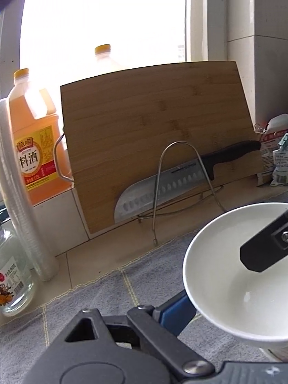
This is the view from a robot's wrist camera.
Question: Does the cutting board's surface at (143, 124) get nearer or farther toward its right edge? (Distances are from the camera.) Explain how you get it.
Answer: Normal (right, down, forward): (0.18, -0.09, -0.98)
Result: Farther

